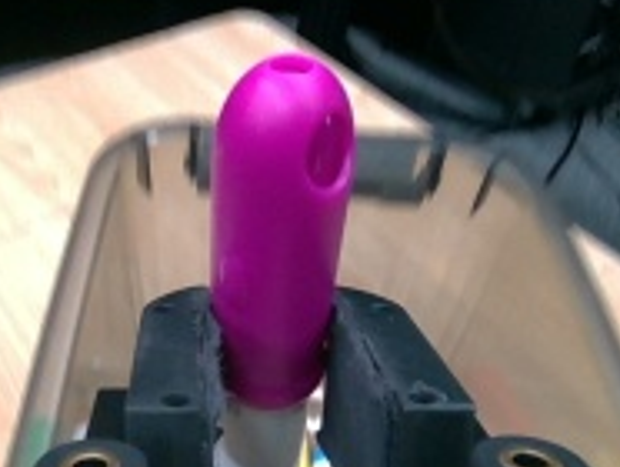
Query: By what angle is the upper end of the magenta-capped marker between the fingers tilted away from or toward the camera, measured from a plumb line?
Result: 14 deg away
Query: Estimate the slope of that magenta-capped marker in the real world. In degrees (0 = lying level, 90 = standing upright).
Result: 76 deg
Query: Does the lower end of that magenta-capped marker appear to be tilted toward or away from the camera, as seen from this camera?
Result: Away
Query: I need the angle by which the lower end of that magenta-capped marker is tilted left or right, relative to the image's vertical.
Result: 5 deg left
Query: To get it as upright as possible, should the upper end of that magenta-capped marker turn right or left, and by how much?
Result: Turn it 3 deg right
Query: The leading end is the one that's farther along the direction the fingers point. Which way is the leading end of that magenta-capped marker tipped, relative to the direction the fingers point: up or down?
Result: Down
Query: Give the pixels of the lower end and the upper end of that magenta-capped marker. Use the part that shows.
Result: <264, 406> and <295, 54>
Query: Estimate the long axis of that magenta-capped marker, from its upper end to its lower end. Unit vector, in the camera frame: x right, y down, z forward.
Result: [-0.09, 0.88, 0.47]
